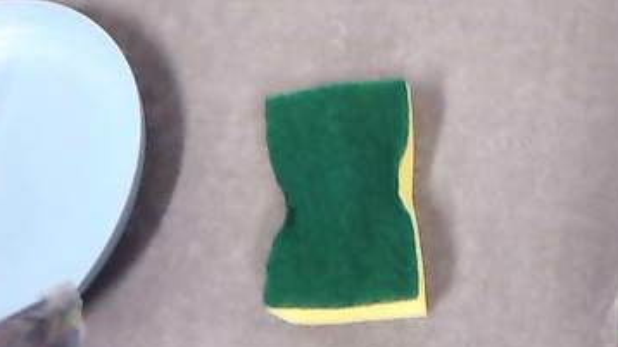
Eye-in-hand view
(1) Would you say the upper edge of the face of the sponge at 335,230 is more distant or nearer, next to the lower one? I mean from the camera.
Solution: more distant
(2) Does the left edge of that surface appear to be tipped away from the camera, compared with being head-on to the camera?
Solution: yes
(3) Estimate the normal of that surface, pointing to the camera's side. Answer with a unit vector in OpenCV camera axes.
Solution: [-0.28, -0.31, -0.91]
